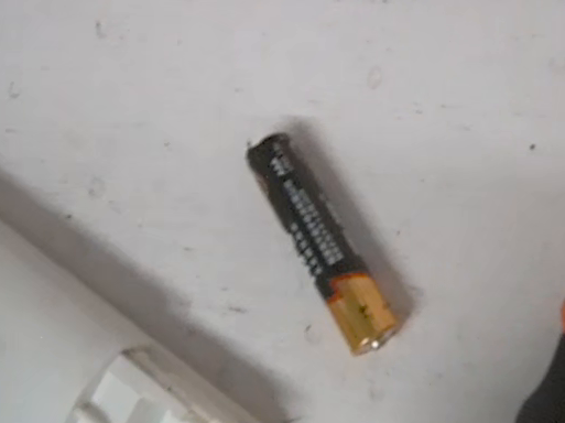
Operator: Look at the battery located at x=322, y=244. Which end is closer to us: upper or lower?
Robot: the lower end
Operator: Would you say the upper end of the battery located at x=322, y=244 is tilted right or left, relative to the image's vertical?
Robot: left
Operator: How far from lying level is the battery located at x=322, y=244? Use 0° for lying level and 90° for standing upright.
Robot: 1 degree
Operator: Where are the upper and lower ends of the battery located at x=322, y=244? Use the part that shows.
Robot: x=261, y=141 and x=381, y=344
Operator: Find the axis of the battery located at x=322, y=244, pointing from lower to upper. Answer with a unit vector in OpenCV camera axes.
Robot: (-0.48, -0.79, 0.37)
